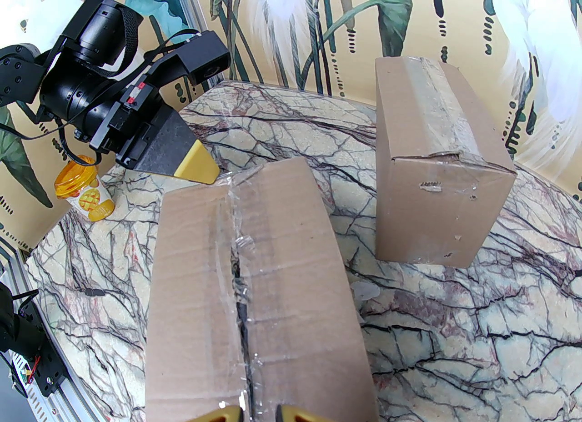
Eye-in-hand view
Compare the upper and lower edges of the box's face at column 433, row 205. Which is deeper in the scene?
Lower

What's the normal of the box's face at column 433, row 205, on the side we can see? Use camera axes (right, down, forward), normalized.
x=-0.19, y=0.76, z=-0.62

